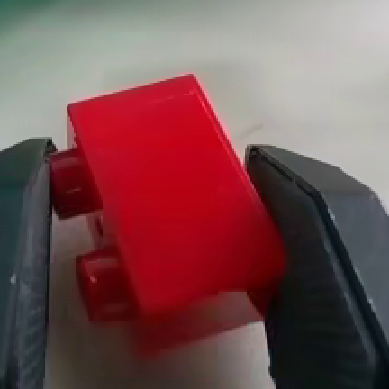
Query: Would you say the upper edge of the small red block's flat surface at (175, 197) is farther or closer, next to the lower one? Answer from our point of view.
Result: Farther
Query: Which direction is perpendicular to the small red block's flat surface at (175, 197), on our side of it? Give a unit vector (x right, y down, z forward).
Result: [-0.01, -0.56, -0.83]
